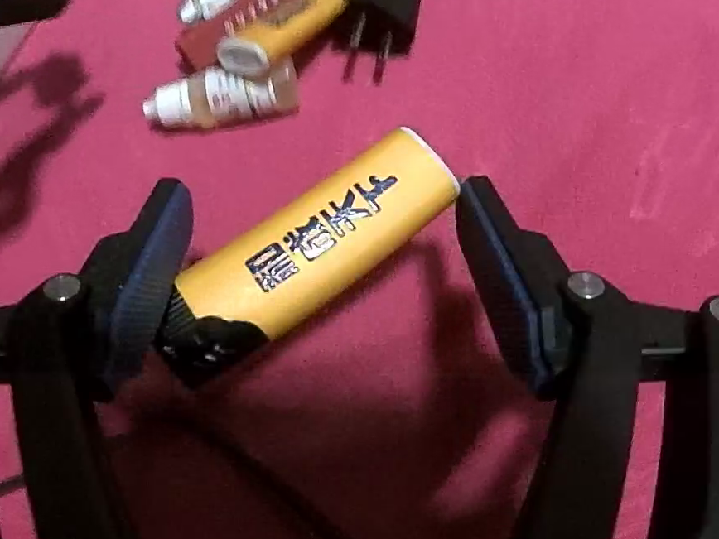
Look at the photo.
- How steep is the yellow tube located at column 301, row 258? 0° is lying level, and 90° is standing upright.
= 2 degrees
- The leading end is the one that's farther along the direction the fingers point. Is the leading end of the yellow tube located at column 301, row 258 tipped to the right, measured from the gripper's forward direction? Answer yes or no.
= Yes
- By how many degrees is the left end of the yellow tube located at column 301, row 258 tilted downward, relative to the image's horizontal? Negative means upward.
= 37
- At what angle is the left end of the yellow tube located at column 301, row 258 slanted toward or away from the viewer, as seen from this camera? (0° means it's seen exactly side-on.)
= Toward by 7 degrees
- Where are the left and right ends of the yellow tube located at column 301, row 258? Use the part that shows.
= column 162, row 354 and column 434, row 152
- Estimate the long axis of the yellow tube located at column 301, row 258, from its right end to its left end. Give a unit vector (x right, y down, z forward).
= [-0.76, 0.63, -0.18]
